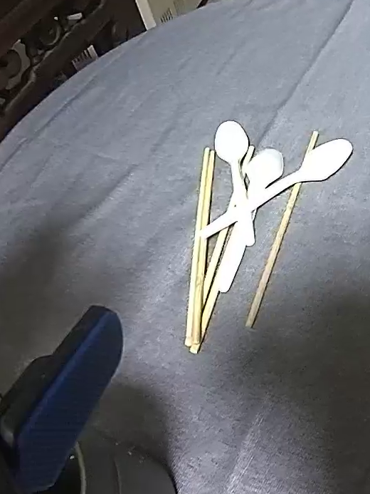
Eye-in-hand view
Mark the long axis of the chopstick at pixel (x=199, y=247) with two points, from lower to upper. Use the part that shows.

(x=192, y=346) and (x=209, y=148)

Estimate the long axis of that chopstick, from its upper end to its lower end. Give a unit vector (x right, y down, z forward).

x=-0.10, y=0.81, z=-0.58

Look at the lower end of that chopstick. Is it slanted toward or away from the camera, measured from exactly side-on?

toward

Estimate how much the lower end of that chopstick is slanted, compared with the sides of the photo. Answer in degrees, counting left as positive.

5

